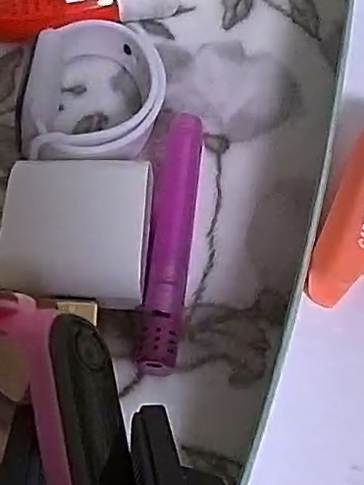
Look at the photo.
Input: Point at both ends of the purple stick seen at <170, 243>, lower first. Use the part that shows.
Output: <153, 375> and <184, 112>
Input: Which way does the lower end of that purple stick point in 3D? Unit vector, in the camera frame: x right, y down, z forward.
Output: x=-0.10, y=0.91, z=-0.40
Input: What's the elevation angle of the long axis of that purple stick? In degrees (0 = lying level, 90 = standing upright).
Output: 2°
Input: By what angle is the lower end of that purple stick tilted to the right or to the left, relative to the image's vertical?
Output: Left by 7°
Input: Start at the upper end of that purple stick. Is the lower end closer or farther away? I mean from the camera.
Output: Closer
